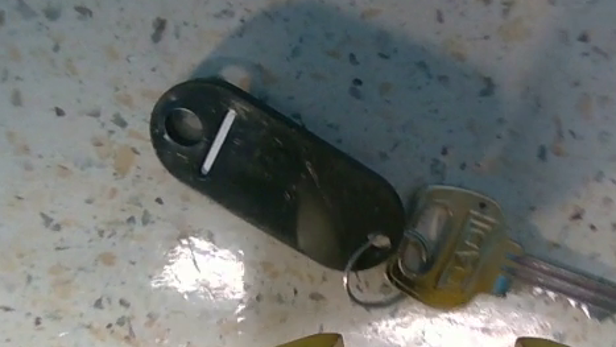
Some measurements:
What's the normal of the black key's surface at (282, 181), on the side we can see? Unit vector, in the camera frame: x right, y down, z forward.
x=-0.15, y=0.28, z=-0.95
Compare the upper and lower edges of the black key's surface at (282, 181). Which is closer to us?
the upper edge
